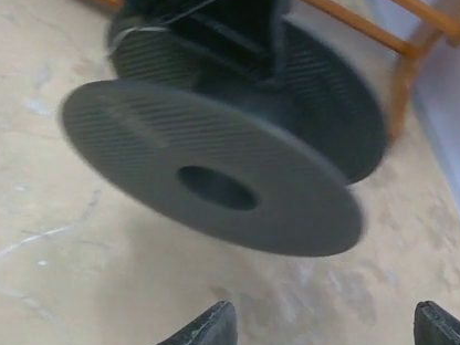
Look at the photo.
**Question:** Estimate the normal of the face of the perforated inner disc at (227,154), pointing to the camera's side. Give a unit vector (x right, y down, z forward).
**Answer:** (-0.35, 0.82, -0.46)

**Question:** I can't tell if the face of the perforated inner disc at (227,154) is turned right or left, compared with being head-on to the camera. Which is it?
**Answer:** left

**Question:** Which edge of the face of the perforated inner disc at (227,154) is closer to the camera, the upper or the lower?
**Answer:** the upper edge

